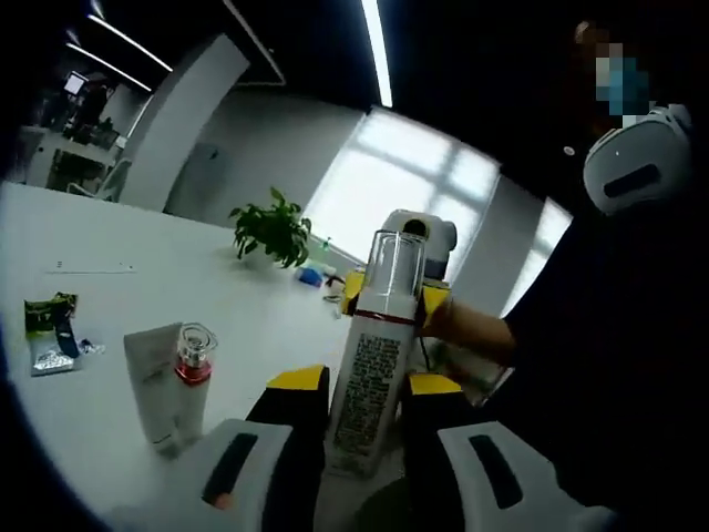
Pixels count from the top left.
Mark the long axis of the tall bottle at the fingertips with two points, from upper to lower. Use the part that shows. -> (402,233) and (345,474)
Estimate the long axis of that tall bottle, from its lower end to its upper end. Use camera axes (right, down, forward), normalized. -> (0.24, -0.92, 0.33)
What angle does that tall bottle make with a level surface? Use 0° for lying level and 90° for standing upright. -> 63 degrees
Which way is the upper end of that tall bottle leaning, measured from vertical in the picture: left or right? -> right
